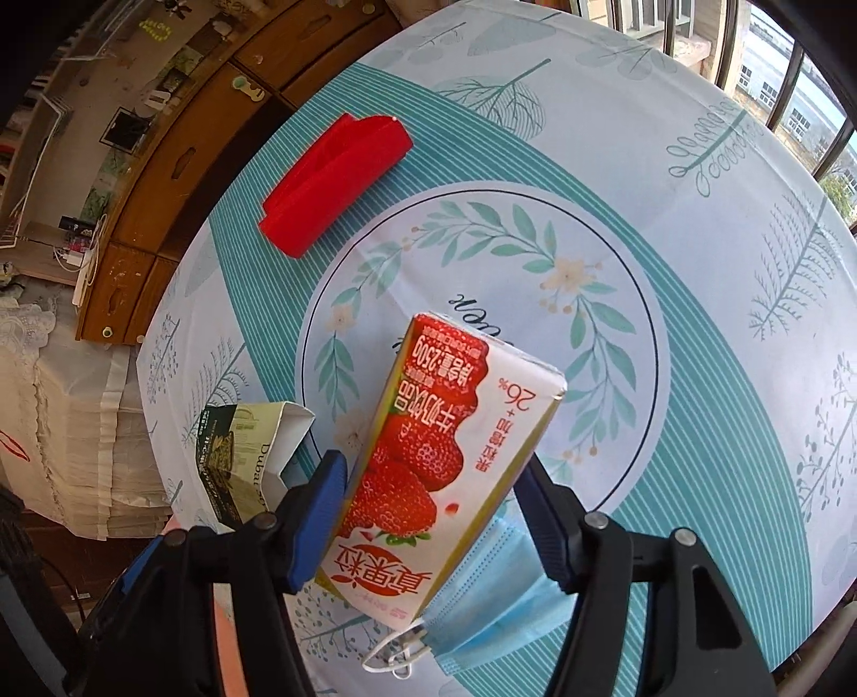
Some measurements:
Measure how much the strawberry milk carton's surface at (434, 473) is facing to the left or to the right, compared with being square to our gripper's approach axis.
Left by 12°.
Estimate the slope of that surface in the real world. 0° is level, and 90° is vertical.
12°.
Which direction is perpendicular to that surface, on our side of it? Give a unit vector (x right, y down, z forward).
[-0.21, -0.01, -0.98]
